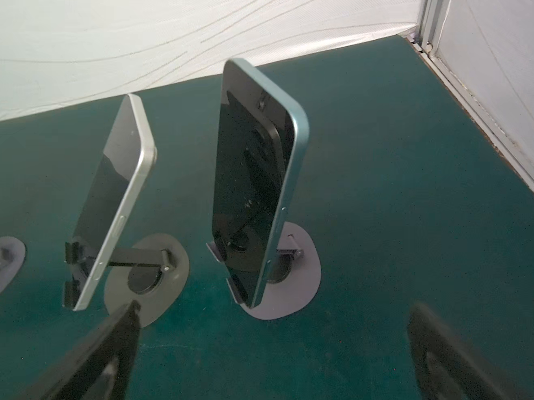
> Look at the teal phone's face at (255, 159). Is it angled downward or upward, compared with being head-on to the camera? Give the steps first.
Normal (right, down, forward): (-0.77, 0.30, -0.56)
Result: downward
